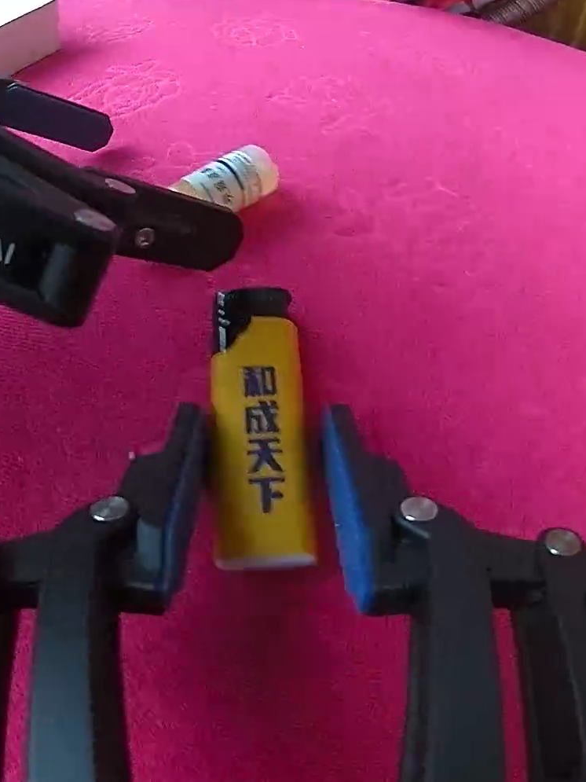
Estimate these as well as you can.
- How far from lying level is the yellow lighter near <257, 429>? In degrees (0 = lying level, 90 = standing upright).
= 4°
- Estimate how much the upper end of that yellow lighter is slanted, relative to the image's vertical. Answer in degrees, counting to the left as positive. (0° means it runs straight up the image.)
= 3
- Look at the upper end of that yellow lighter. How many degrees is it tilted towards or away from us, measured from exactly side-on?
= Away by 20°
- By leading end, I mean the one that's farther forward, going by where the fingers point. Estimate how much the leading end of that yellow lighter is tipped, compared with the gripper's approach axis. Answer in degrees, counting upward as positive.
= 40
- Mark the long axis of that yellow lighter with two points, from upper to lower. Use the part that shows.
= <249, 288> and <266, 568>
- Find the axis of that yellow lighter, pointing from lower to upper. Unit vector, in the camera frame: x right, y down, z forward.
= x=-0.09, y=-0.92, z=0.39
